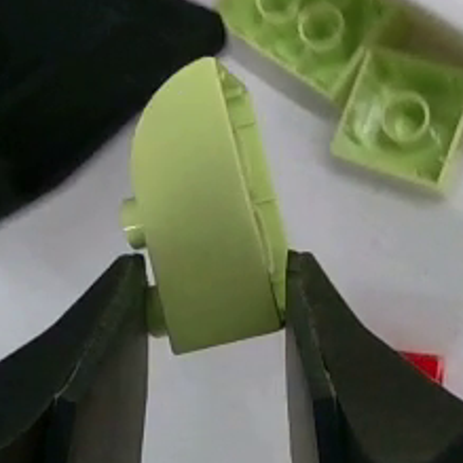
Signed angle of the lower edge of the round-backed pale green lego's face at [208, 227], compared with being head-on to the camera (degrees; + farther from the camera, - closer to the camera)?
3

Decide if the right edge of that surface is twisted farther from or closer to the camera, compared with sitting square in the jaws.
closer

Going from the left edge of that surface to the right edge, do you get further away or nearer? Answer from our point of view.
nearer

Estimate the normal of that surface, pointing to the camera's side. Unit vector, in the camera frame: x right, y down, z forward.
(-0.25, 0.06, -0.97)

